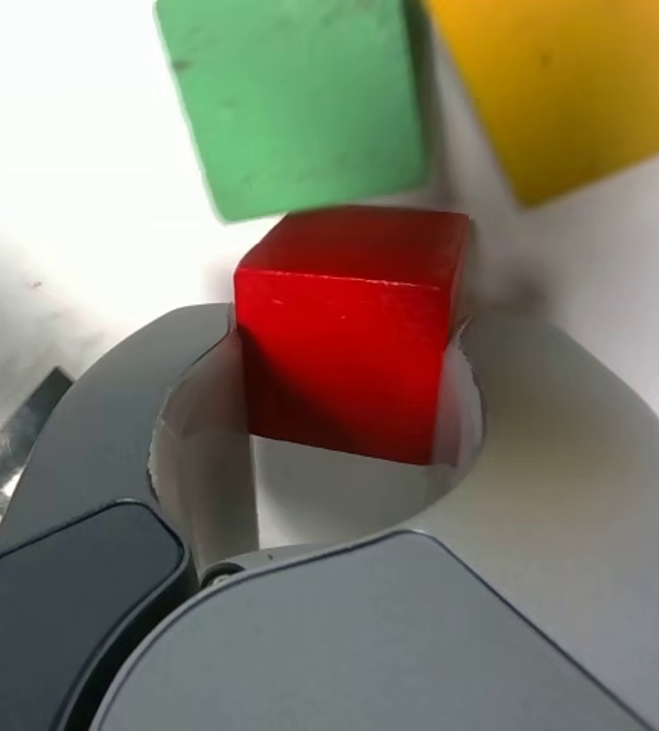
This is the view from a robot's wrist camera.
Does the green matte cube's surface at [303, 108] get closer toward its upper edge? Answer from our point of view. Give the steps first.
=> Normal (right, down, forward): x=-0.21, y=0.52, z=-0.83
Result: yes
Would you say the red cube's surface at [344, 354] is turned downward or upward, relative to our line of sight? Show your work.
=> Normal (right, down, forward): x=-0.24, y=0.47, z=-0.85
Result: down
